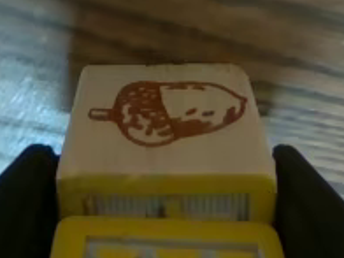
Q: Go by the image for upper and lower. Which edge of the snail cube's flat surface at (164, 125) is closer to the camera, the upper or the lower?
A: the lower edge
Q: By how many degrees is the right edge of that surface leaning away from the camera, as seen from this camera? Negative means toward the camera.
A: -1
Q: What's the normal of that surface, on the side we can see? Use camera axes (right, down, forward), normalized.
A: x=0.00, y=-0.80, z=-0.60
